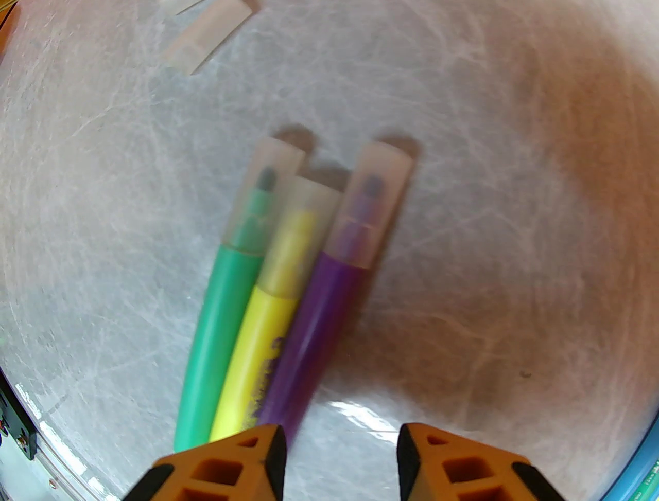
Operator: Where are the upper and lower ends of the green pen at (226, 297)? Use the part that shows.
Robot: (280, 140) and (189, 455)
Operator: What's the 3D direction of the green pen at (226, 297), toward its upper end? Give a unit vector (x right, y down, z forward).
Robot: (0.34, -0.93, -0.11)
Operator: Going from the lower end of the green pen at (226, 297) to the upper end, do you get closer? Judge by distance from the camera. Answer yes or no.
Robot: yes
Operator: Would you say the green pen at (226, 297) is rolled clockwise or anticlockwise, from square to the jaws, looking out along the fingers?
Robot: clockwise
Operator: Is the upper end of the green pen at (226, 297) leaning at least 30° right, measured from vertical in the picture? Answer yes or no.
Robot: no
